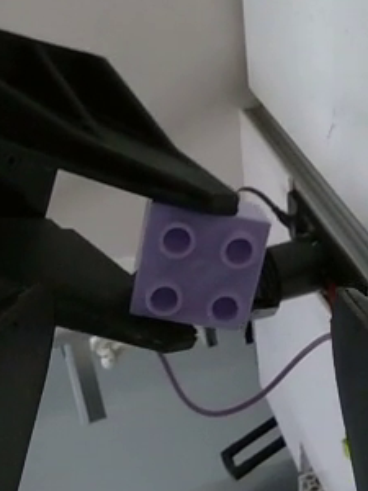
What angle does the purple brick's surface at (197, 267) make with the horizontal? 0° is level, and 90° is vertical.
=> 80 deg
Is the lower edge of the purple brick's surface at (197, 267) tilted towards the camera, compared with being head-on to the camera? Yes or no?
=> no
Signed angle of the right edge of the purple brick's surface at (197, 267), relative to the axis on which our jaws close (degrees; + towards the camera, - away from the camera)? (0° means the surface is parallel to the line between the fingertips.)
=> -3
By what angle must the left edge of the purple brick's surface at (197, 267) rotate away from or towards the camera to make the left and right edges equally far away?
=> turn it 1 deg away from the camera
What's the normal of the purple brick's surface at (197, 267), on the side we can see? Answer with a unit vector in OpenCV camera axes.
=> (0.01, 0.27, -0.96)
